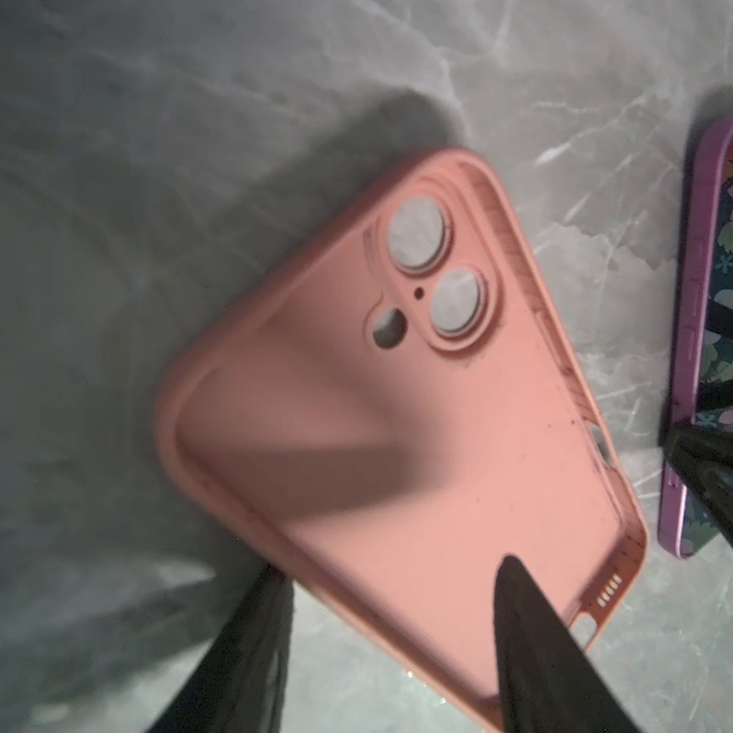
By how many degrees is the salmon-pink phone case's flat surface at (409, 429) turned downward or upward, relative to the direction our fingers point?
12 deg up

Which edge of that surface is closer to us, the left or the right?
left

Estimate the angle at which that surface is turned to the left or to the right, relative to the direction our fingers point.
29 deg right

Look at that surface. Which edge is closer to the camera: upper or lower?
upper

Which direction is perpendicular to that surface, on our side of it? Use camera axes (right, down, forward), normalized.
[0.44, 0.31, -0.84]

